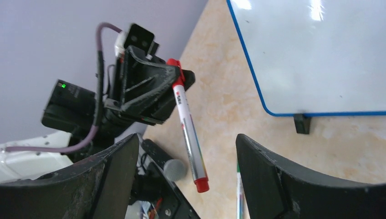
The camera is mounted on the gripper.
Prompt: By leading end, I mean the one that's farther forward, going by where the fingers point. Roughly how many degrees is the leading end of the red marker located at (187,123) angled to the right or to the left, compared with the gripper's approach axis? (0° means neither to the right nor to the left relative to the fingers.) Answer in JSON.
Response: {"direction": "left", "degrees": 11}

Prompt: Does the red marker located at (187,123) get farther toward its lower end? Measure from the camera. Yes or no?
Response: no

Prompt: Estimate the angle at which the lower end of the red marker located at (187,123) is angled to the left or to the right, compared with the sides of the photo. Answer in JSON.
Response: {"direction": "right", "degrees": 13}

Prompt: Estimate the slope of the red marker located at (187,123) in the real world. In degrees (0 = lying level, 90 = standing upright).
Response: 5 deg

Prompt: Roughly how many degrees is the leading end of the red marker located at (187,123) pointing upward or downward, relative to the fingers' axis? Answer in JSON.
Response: {"direction": "up", "degrees": 3}

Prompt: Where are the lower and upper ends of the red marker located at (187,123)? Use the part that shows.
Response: (203,192) and (173,57)

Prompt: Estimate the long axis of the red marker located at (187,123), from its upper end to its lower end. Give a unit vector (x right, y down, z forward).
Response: (0.20, 0.78, -0.60)

